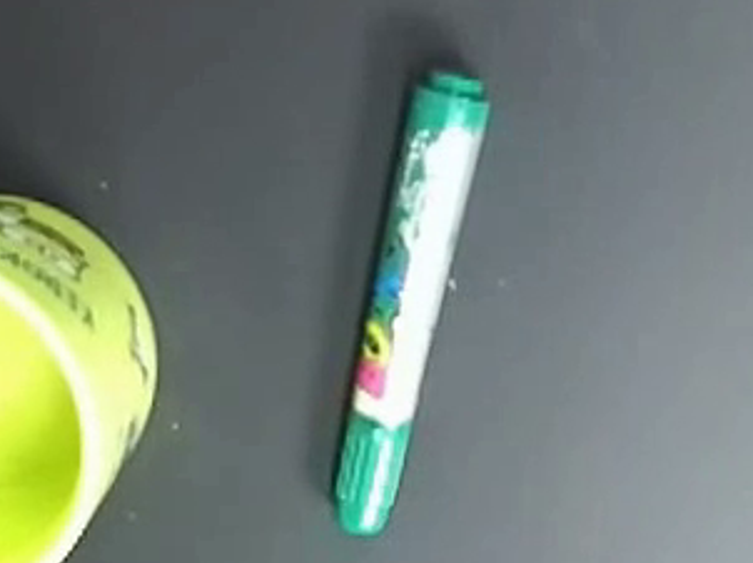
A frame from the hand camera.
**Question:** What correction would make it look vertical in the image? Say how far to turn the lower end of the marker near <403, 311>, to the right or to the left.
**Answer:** Turn it 11° right.

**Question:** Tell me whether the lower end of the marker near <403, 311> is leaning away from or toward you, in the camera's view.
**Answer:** Away.

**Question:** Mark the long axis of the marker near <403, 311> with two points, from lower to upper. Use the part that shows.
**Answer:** <358, 535> and <451, 71>

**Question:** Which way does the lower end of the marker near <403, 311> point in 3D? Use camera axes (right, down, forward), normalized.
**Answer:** (-0.19, 0.96, 0.19)

